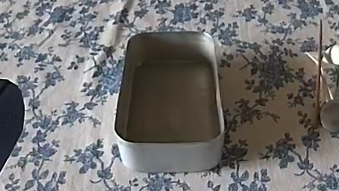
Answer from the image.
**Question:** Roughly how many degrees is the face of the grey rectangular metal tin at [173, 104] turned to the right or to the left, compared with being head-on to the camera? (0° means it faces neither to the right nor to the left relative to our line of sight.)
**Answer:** To the left by 3 degrees.

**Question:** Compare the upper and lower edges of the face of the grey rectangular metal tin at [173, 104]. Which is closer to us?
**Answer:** The lower edge.

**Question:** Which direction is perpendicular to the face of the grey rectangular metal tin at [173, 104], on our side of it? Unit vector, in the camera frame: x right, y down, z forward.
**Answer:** [-0.04, -0.72, -0.70]

